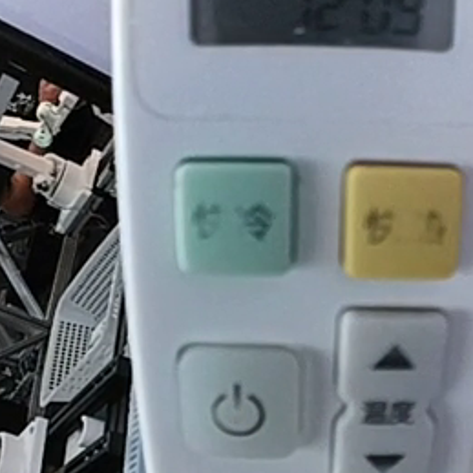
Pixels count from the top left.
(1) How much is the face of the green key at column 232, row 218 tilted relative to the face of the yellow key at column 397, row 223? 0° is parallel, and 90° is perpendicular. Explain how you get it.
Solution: Normal (right, down, forward): (-0.13, 0.25, -0.96)
Other normal: (-0.14, 0.24, -0.96)
Result: 1 degree.
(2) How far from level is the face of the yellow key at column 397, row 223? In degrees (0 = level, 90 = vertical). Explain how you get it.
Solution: Normal (right, down, forward): (-0.14, 0.24, -0.96)
Up: (-0.81, -0.40, -0.42)
Result: 65 degrees.
